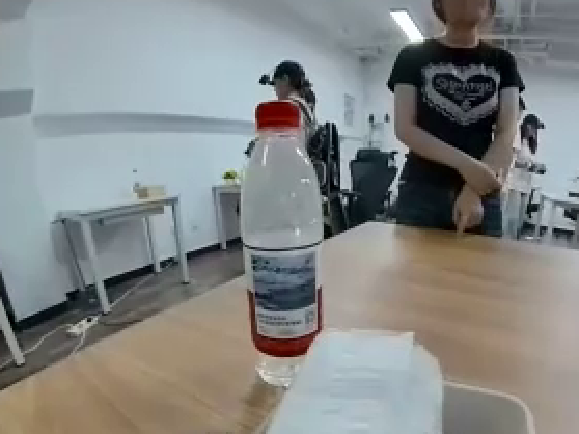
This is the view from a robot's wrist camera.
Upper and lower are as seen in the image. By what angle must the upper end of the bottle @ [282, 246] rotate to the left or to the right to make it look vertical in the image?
turn it right by 2 degrees
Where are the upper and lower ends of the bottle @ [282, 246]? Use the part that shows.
[278, 100] and [290, 385]
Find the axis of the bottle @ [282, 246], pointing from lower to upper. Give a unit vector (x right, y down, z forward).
x=-0.03, y=-1.00, z=-0.03
